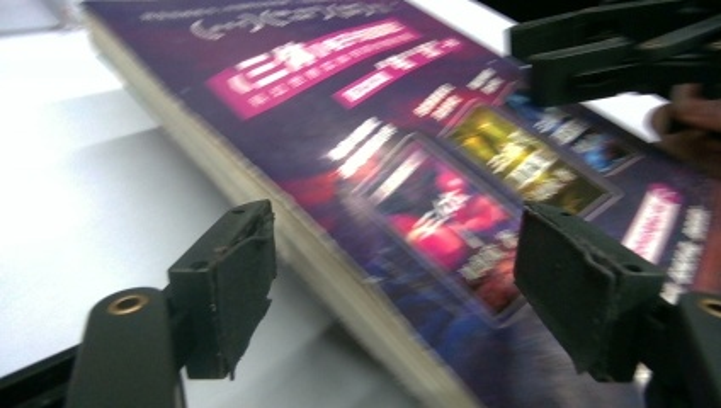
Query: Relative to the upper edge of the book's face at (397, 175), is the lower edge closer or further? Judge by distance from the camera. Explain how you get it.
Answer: Normal (right, down, forward): (0.20, -0.63, -0.75)
Result: closer
